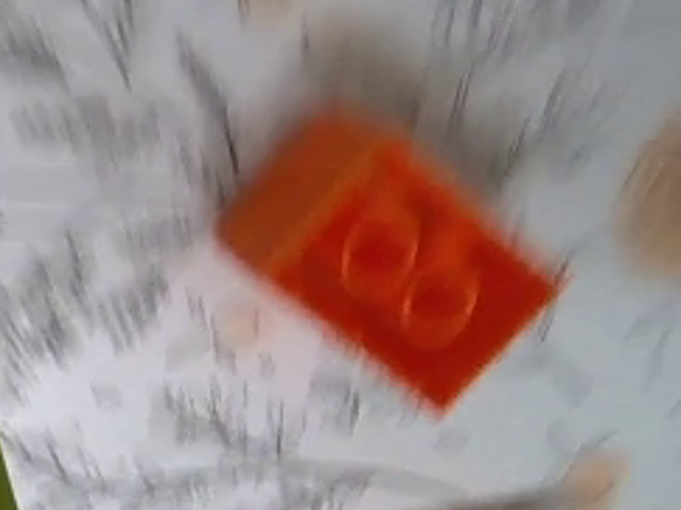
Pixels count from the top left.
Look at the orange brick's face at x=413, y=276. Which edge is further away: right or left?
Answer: the right edge
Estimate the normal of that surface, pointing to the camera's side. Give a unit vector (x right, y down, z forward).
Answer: [0.50, 0.34, -0.80]
